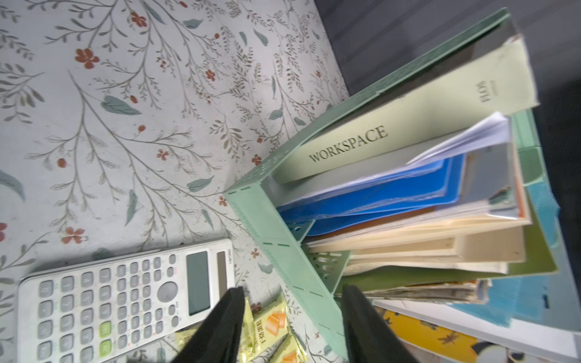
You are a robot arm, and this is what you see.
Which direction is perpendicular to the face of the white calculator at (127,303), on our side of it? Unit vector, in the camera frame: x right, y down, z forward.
(0.64, -0.17, -0.75)
